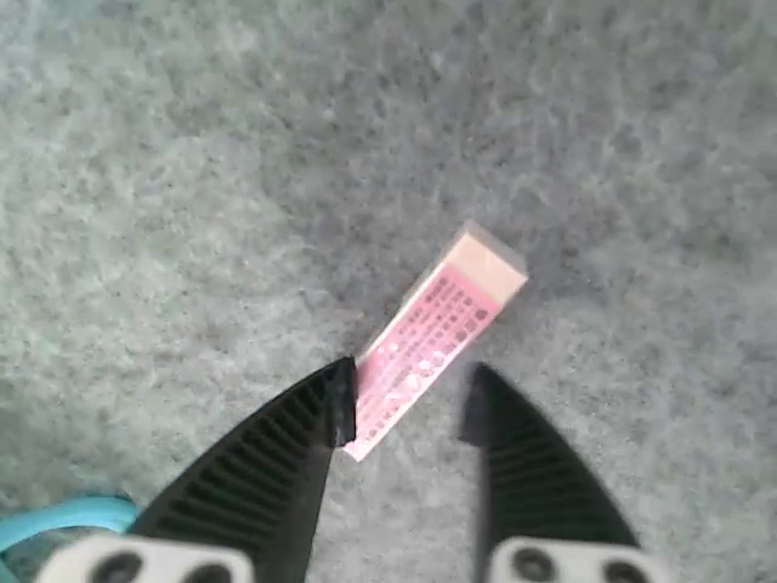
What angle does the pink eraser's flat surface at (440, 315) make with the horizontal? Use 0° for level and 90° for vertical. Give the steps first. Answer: Normal (right, down, forward): (-0.13, 0.38, -0.92)
Up: (-0.09, 0.37, -0.92)
Result: 2 deg
